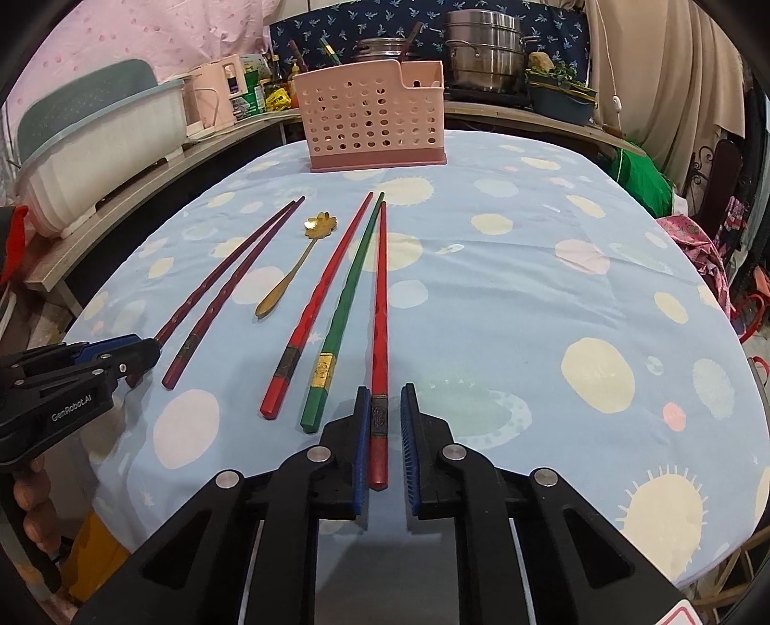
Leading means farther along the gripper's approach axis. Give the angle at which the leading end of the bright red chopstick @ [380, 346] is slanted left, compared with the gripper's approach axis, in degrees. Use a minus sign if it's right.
0
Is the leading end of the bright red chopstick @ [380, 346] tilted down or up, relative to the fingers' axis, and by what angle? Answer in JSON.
{"direction": "up", "degrees": 31}
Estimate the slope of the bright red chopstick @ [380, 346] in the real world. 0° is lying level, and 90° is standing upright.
1°.
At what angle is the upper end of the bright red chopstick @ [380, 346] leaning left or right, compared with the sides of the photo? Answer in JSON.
{"direction": "right", "degrees": 1}
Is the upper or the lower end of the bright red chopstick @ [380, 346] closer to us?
Lower.
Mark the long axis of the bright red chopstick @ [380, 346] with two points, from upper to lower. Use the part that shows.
[383, 201] and [378, 491]
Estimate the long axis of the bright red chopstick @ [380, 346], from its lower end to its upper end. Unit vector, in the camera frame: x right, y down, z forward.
[0.01, -0.70, 0.72]
